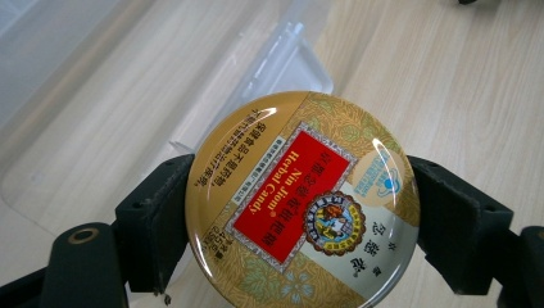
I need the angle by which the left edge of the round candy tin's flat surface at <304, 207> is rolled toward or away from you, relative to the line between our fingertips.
0°

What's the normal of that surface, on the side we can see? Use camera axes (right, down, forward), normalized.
x=0.00, y=-0.19, z=-0.98

